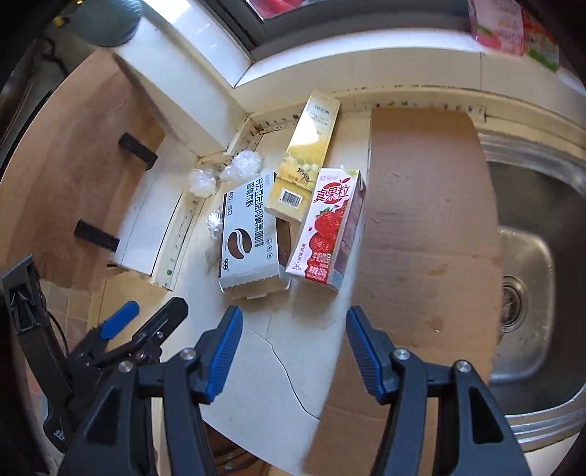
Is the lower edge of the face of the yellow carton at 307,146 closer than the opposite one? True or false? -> True.
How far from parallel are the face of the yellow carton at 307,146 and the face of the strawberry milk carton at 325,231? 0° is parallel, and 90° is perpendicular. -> 47 deg.
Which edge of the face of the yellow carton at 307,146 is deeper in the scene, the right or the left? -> Right.
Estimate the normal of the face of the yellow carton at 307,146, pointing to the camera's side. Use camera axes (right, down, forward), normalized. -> [0.32, -0.19, -0.93]
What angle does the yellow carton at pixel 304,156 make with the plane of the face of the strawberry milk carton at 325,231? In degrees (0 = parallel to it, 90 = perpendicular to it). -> 0 deg.
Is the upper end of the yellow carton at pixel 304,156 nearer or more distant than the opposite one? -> More distant.
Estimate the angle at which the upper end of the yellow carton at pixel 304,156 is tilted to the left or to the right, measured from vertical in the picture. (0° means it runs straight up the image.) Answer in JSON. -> {"direction": "right", "degrees": 19}
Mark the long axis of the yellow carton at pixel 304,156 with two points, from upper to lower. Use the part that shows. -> 327,94 and 283,219
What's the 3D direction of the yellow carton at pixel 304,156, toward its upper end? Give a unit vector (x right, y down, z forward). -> [0.28, -0.92, 0.28]
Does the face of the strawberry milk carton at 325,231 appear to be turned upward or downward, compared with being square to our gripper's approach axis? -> Up.
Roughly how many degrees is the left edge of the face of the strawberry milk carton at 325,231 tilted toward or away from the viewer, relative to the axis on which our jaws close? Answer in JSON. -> {"direction": "away", "degrees": 27}
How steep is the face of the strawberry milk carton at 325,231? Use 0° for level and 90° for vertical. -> 1 deg.
